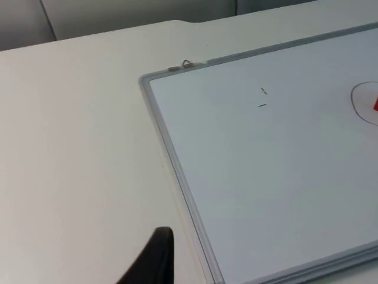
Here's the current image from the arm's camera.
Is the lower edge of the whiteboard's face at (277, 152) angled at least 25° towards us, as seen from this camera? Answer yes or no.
yes
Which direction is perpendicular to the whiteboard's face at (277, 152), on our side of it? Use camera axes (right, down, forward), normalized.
x=-0.05, y=-0.67, z=-0.74
